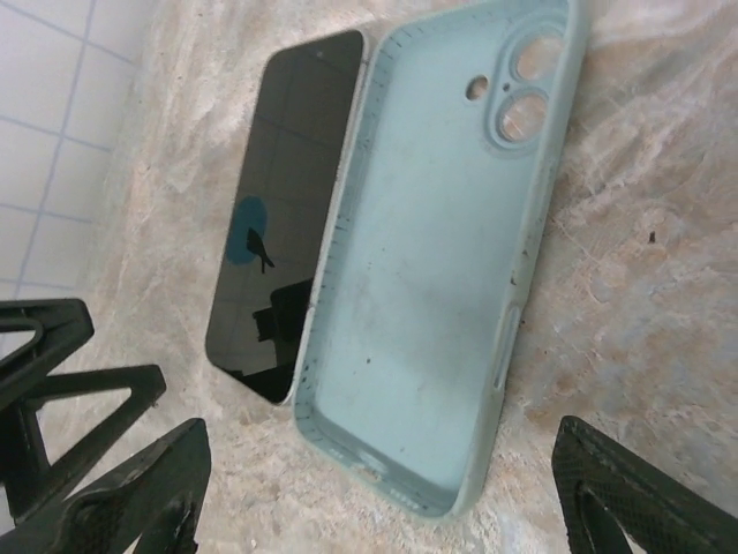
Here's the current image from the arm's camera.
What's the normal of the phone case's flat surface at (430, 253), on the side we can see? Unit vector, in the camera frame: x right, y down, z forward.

(-0.65, -0.15, -0.74)

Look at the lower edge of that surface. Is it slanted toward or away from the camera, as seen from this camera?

toward

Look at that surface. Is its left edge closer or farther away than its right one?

farther away

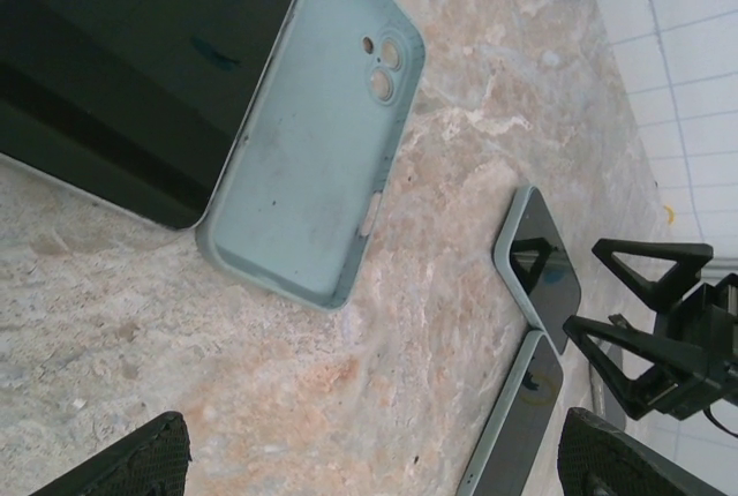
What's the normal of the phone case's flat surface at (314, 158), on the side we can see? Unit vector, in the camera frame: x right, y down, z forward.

(0.71, 0.00, -0.71)

